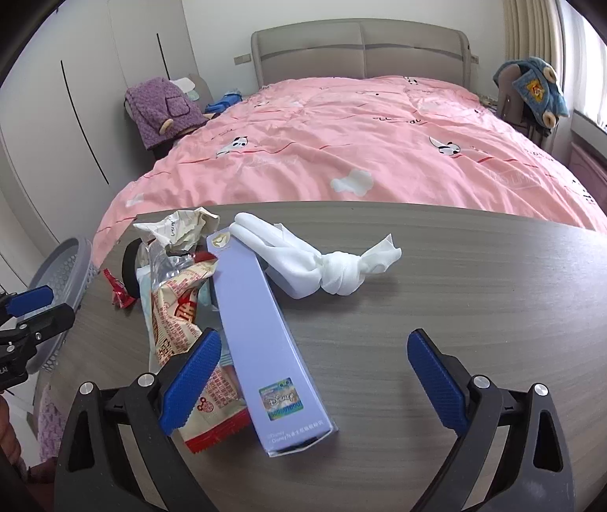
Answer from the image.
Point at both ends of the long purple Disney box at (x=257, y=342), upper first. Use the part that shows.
(x=224, y=229) and (x=303, y=450)
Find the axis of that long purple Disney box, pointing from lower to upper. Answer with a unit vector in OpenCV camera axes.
x=-0.38, y=-0.65, z=0.65
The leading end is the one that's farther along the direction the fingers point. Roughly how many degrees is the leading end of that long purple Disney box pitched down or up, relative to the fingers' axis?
33° up
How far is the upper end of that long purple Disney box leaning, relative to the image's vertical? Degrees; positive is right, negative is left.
-20
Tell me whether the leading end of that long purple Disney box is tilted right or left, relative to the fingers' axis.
left
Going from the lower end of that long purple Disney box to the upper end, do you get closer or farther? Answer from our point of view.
farther
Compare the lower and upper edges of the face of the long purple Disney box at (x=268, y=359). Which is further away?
upper
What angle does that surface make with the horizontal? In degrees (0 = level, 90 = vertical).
1°
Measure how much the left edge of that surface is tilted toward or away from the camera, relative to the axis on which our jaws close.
8° away
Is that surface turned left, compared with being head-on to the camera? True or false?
true
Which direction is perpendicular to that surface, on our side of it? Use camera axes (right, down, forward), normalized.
x=-0.17, y=-0.65, z=-0.74
